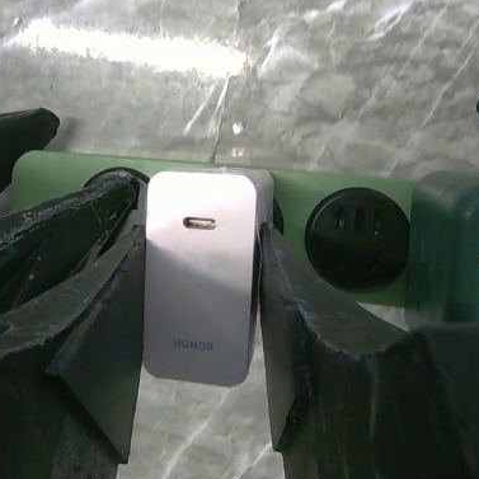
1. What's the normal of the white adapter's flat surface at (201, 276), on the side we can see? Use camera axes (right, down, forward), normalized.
(-0.10, 0.10, -0.99)
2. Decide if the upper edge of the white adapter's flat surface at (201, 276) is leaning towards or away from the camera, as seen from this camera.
Towards the camera.
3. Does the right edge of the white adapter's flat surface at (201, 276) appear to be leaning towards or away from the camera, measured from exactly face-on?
Towards the camera.
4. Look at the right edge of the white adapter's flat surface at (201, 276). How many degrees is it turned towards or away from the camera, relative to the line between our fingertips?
7° towards the camera.
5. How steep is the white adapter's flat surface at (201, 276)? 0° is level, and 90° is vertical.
7°.
